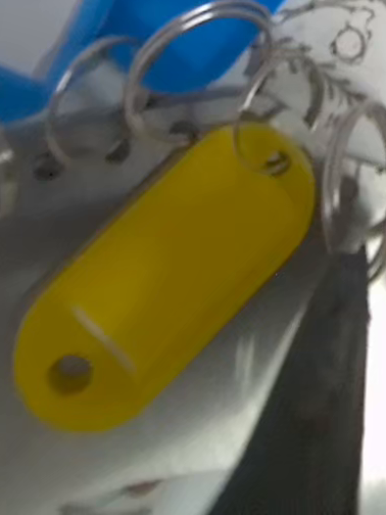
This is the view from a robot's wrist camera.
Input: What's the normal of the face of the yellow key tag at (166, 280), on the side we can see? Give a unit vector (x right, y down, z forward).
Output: x=-0.02, y=0.42, z=-0.91
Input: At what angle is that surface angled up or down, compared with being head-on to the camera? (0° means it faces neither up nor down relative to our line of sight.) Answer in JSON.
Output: {"direction": "down", "degrees": 26}
